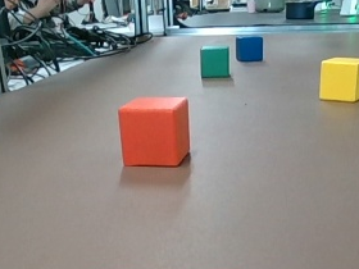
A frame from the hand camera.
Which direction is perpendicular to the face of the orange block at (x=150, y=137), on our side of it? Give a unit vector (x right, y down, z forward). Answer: [-0.26, 0.29, -0.92]
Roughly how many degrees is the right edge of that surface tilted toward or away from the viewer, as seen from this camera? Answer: Toward the viewer by 19°
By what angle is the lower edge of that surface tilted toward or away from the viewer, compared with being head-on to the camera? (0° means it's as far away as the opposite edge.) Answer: Away from the viewer by 18°
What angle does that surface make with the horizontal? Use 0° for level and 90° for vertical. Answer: 88°
